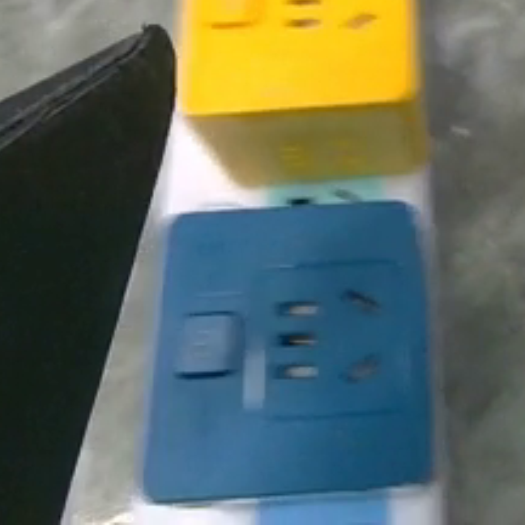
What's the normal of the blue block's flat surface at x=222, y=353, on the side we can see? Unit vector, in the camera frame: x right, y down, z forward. (-0.20, -0.21, -0.96)
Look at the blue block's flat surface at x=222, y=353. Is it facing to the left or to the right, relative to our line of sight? To the left
